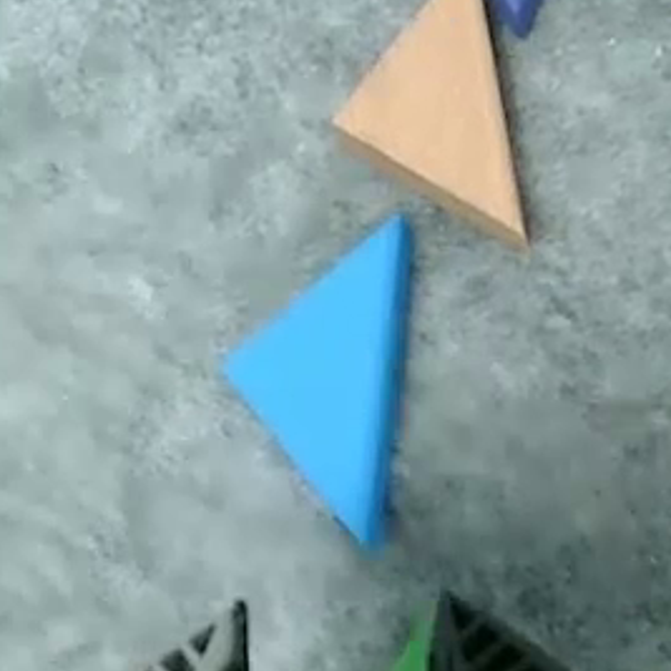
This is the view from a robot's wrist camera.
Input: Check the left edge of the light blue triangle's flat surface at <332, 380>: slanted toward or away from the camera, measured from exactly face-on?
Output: away from the camera
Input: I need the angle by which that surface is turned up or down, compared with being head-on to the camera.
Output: up by 16°
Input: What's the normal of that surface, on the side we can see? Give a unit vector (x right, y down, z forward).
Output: x=-0.37, y=-0.29, z=-0.88
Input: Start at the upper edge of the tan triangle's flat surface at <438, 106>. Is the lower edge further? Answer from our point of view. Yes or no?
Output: no
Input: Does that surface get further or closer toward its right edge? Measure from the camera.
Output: closer
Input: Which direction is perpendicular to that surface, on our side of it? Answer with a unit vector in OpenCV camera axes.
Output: x=-0.36, y=-0.27, z=-0.89
